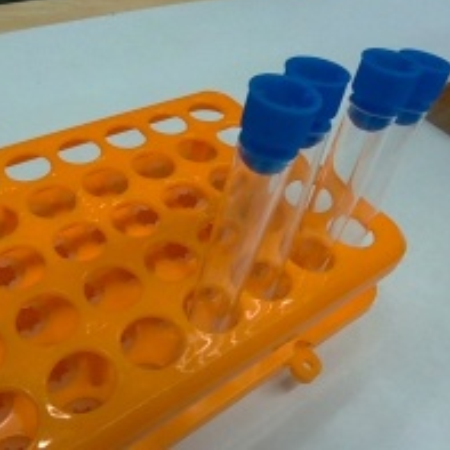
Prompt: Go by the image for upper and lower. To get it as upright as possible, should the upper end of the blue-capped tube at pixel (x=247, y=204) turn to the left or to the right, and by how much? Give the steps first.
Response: Ends: upper (x=293, y=79); lower (x=201, y=329)
Axis, lower to upper (right, down, forward): [0.24, -0.69, -0.68]
Up: [0.18, -0.68, -0.71]
Result: turn it 3° to the left

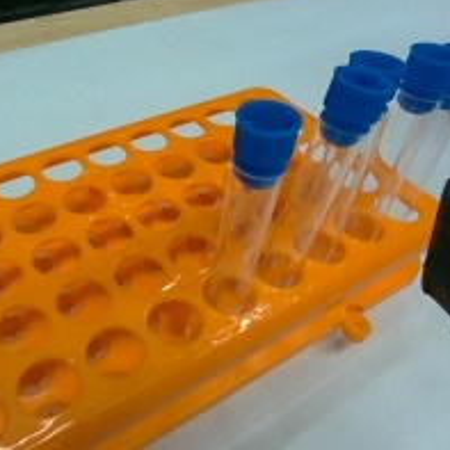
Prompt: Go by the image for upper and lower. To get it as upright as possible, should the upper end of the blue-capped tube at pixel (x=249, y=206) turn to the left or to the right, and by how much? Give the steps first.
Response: Ends: upper (x=275, y=101); lower (x=224, y=311)
Axis, lower to upper (right, down, forward): [0.13, -0.63, -0.77]
Up: [0.15, -0.69, -0.71]
Result: 0°

